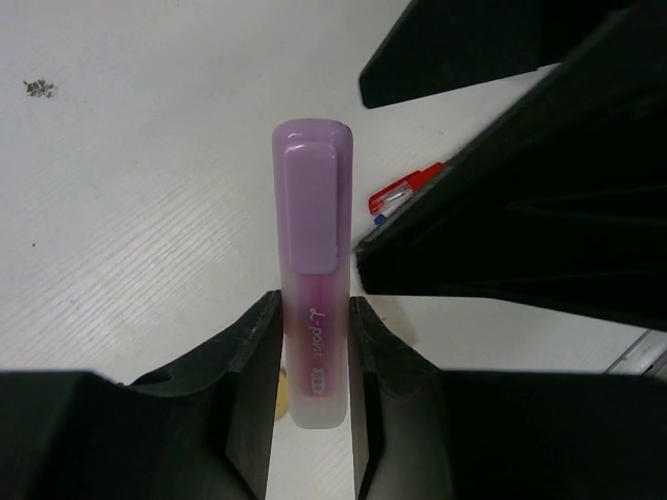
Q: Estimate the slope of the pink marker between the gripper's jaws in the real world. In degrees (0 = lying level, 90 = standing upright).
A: 33 degrees
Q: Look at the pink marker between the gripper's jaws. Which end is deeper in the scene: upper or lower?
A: lower
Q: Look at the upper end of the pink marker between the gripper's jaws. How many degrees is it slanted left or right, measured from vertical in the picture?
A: left by 1 degree
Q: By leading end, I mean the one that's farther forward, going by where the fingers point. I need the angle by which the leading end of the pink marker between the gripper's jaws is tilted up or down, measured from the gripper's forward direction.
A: up by 68 degrees
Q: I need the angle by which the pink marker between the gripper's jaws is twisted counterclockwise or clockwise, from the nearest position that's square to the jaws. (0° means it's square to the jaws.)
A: 0 degrees
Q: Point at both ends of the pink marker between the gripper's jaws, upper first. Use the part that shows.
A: (313, 119) and (316, 428)
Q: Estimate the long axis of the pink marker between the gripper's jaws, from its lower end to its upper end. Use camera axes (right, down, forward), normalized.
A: [0.01, -0.89, -0.46]
